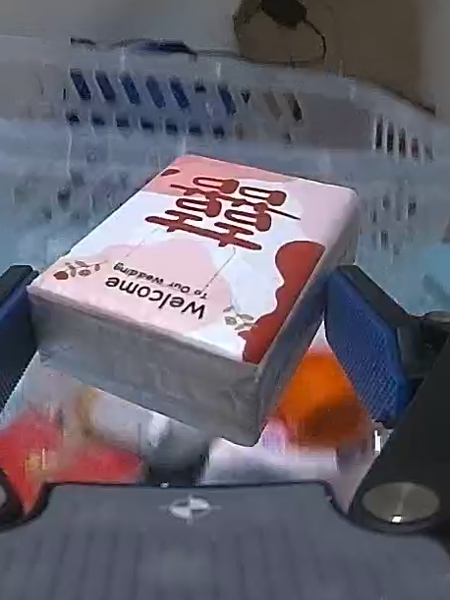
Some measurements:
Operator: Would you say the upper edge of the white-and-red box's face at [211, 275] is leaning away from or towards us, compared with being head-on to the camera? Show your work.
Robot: Normal (right, down, forward): x=0.05, y=-0.75, z=-0.66
Result: away
